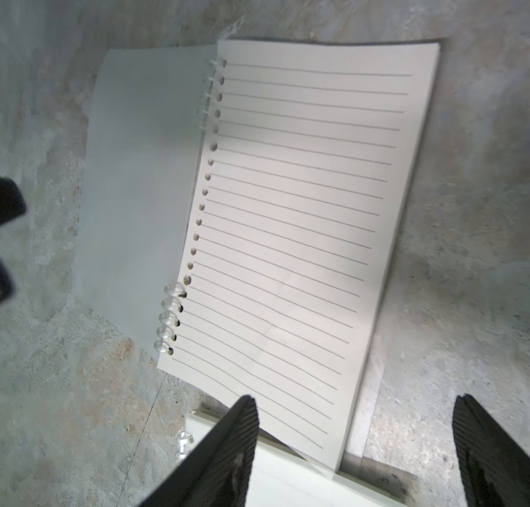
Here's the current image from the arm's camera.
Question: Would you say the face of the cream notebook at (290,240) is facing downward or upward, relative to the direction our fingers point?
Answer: Up

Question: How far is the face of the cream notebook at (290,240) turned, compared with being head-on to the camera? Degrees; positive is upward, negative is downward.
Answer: 3

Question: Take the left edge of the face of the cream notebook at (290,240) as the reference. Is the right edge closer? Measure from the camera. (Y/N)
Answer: Y

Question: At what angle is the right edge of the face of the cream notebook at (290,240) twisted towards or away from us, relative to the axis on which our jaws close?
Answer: 22° towards

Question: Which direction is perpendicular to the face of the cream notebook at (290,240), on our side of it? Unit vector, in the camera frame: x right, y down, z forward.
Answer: (-0.63, -0.01, -0.78)

